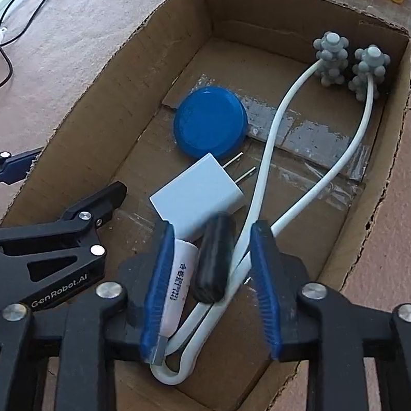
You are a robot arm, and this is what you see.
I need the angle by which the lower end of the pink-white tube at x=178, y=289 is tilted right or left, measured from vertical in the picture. left by 14°
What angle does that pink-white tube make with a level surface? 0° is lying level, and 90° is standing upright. 8°
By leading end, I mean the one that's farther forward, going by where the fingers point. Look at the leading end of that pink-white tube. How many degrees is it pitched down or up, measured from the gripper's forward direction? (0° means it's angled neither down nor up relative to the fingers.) up by 42°
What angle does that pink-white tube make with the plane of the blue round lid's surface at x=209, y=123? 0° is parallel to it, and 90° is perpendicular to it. 22°
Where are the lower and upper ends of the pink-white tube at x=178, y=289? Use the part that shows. x=166, y=337 and x=190, y=241
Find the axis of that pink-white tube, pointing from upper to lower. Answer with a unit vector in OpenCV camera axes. [-0.21, 0.90, -0.38]
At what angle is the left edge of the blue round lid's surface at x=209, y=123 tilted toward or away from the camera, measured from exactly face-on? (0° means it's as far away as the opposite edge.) away by 20°
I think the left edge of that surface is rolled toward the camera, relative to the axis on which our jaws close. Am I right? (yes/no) no
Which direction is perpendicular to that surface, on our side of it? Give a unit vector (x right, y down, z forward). [-0.34, -0.06, -0.94]
